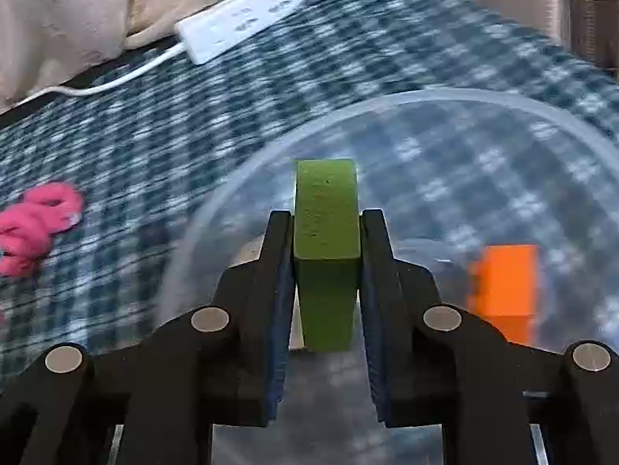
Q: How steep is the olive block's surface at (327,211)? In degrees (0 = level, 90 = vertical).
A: 21°
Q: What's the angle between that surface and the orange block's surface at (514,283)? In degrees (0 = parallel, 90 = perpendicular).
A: 17°
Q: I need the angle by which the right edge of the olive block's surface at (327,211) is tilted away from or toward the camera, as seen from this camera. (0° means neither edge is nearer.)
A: Away by 3°
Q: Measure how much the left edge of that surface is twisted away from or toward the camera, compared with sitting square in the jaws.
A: Toward by 3°
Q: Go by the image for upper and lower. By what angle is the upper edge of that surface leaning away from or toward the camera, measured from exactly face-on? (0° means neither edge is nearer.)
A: Away by 37°
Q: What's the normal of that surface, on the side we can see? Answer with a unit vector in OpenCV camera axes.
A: x=0.02, y=-0.57, z=-0.82
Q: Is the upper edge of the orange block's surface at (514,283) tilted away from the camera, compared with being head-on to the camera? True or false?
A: True
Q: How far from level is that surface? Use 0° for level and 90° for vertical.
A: 6°
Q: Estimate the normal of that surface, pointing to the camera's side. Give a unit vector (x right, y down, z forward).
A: x=-0.26, y=-0.57, z=-0.78
